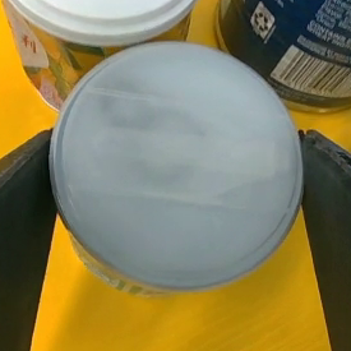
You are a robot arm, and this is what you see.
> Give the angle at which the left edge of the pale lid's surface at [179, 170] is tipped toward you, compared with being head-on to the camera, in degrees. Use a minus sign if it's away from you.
6
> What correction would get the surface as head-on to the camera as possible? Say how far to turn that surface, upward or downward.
turn it down by 14 degrees
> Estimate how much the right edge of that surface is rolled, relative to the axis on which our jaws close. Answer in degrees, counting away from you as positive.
6
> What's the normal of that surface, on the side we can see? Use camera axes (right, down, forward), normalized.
[0.10, -0.24, -0.97]
